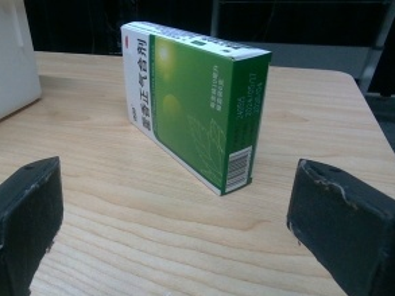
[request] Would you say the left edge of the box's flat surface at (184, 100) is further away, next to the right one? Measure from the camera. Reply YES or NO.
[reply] YES
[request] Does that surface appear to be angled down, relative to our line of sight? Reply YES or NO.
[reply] YES
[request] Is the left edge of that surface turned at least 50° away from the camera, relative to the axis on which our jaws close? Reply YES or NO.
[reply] YES
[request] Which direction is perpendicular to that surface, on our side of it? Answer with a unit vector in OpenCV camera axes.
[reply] x=-0.79, y=0.29, z=-0.54
